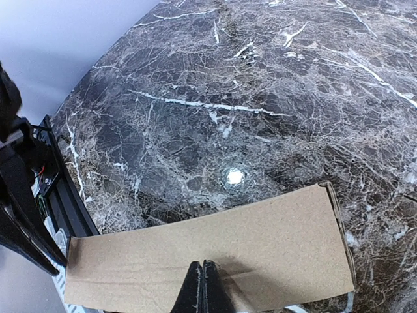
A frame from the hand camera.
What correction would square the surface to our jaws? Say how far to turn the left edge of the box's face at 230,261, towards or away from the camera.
turn it 24 deg towards the camera
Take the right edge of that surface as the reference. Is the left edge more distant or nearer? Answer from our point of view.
more distant
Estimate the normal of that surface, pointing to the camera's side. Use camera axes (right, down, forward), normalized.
(-0.39, -0.52, -0.76)
